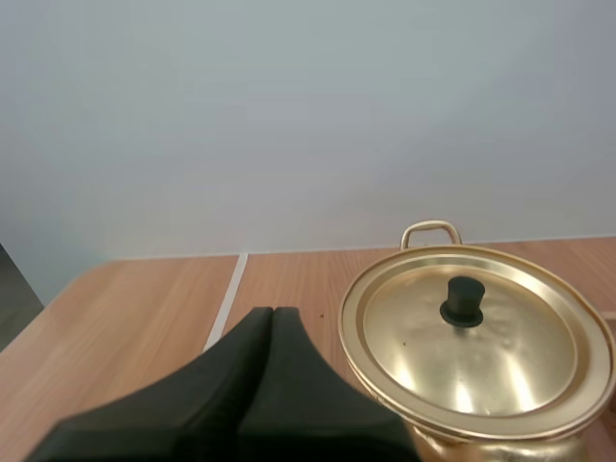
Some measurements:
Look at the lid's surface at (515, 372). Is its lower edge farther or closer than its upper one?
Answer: closer
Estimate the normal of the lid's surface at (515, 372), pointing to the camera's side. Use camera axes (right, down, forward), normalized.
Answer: [-0.08, -0.87, -0.49]
